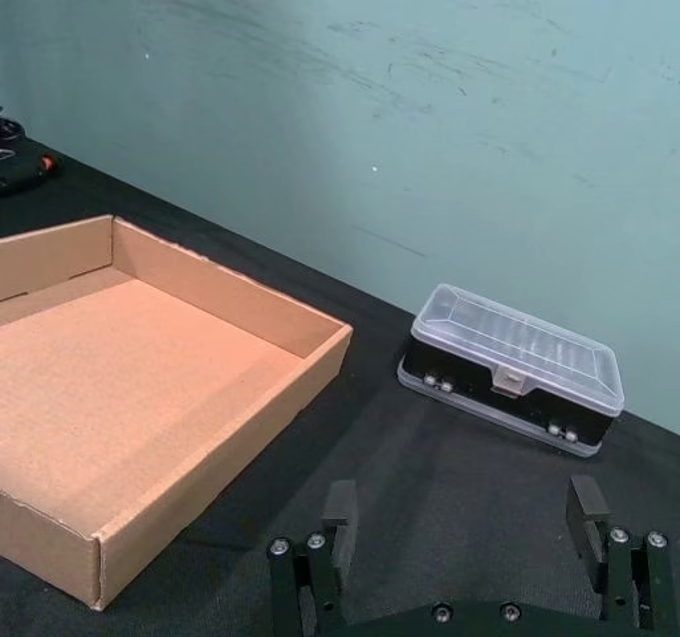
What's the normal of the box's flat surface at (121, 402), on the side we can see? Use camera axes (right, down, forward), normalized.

x=0.24, y=-0.84, z=-0.49

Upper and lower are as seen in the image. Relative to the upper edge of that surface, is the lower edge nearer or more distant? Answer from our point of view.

nearer

